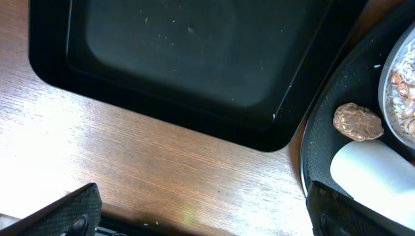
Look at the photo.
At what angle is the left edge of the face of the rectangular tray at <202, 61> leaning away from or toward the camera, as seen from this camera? 2° away from the camera
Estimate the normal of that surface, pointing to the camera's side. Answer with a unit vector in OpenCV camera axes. (-0.02, 0.36, -0.93)
